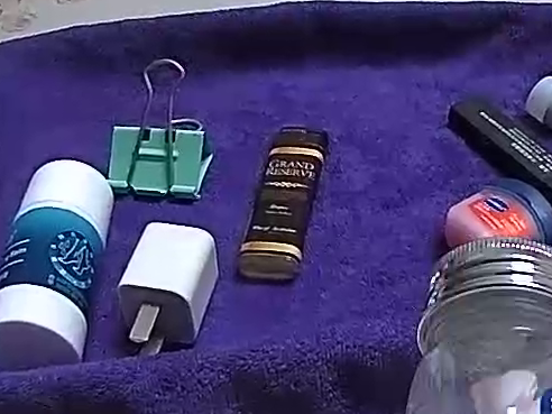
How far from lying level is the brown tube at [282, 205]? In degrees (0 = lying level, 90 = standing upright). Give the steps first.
Ends: lower [264, 284]; upper [301, 127]
Axis, upper to lower (right, down, forward): (-0.16, 0.68, -0.71)
Up: (-0.03, -0.75, -0.67)
Result: 2 deg.
